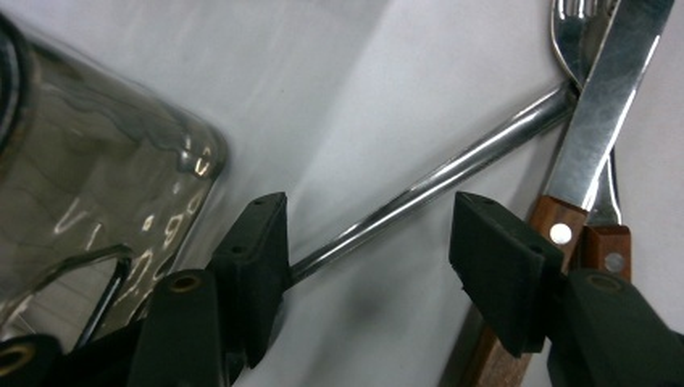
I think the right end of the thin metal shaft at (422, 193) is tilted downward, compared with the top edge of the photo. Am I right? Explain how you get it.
Ends: right (576, 92); left (291, 277)
Result: no
